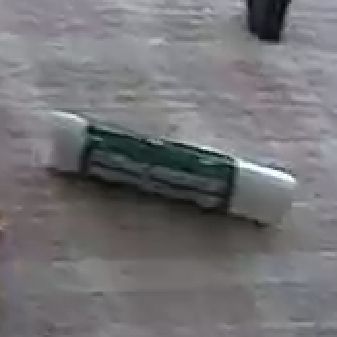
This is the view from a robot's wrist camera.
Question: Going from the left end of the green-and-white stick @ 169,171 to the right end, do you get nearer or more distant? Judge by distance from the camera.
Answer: More distant.

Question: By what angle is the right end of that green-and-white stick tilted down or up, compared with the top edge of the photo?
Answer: 15 degrees down.

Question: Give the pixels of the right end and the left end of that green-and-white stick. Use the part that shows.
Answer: 294,207 and 44,138

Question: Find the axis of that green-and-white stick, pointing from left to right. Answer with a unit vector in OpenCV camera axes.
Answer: [0.92, 0.24, 0.31]

